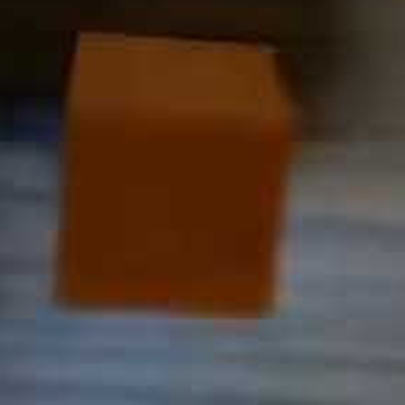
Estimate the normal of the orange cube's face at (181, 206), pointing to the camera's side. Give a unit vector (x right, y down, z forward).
[0.08, 0.41, -0.91]
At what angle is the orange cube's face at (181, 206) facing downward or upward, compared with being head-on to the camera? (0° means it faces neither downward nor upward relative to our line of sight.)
downward by 25°
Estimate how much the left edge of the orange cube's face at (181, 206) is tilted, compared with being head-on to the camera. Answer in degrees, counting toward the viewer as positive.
4
